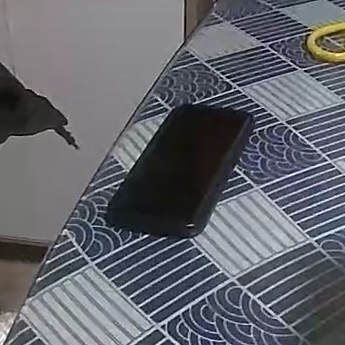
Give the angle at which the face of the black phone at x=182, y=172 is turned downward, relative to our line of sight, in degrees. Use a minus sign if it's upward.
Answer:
-52
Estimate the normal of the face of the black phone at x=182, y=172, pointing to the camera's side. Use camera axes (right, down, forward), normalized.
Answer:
[-0.04, -0.79, -0.61]
